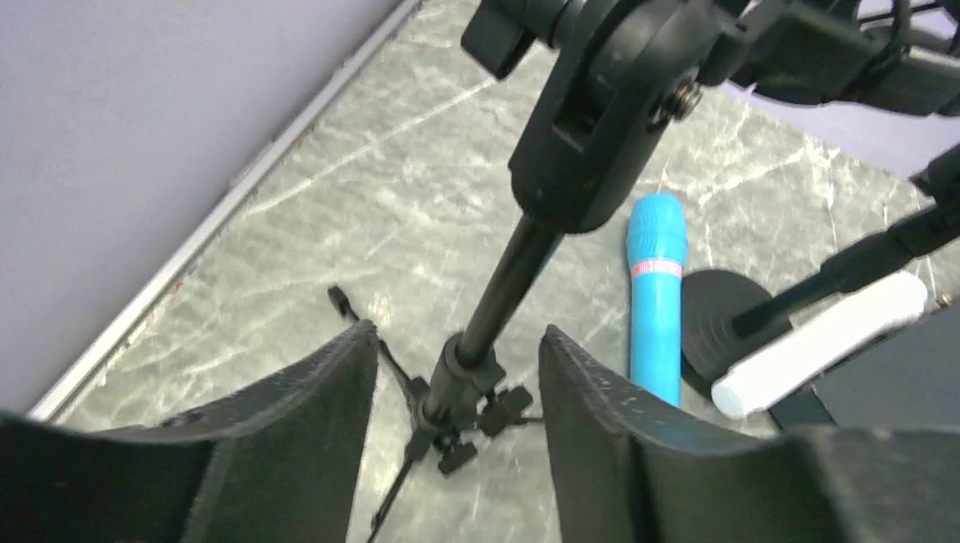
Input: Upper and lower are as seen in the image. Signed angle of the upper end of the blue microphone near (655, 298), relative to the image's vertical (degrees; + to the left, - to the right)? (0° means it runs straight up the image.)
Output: -1
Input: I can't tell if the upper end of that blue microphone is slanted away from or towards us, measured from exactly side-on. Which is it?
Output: Away
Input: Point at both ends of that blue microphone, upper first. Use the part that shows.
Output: (656, 192) and (654, 404)
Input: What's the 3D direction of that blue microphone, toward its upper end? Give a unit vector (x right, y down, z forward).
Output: (0.15, -0.91, 0.39)
